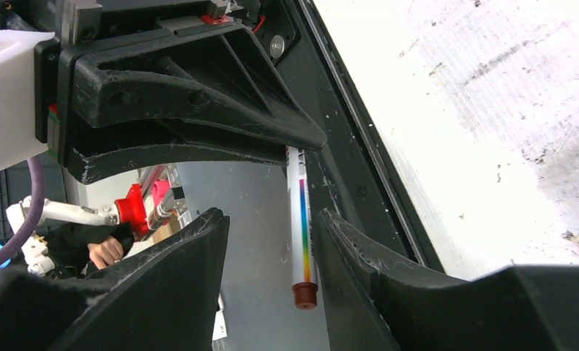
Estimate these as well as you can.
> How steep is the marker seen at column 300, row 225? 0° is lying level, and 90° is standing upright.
27°.
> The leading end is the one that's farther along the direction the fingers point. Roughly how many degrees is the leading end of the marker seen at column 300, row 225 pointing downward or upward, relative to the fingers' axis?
0°.
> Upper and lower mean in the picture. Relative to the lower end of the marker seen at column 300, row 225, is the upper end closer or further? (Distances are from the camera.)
Further.
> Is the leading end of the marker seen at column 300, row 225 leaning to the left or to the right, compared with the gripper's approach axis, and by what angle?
1° to the left.
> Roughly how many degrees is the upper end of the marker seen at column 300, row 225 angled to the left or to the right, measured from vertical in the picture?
4° to the left.
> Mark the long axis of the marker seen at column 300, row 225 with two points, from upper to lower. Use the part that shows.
column 295, row 146 and column 306, row 309
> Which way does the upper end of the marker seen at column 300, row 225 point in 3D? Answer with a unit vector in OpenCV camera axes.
(-0.04, -0.77, 0.64)
